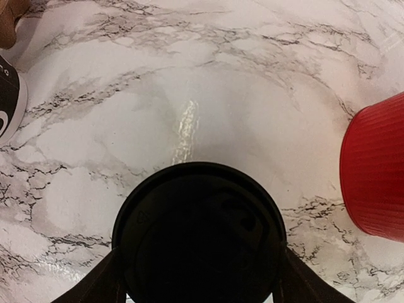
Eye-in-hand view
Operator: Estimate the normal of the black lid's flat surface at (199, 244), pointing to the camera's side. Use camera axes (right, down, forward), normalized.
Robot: (-0.02, -0.26, -0.96)
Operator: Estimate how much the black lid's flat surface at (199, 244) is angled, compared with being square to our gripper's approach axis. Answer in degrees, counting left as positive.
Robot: 3
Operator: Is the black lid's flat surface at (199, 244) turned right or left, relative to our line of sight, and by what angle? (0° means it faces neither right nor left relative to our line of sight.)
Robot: 2° left
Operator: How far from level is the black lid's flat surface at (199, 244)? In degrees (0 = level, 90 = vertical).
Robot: 10°
